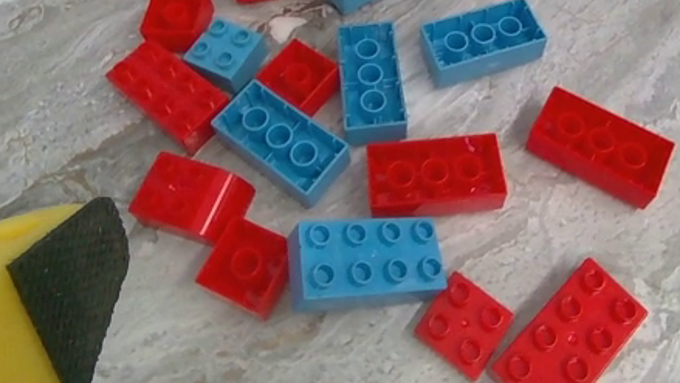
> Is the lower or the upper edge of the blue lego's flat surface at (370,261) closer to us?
the lower edge
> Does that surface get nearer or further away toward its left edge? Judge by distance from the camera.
nearer
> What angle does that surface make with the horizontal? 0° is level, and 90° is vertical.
23 deg
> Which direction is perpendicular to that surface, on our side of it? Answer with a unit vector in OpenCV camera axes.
[0.30, -0.40, -0.87]
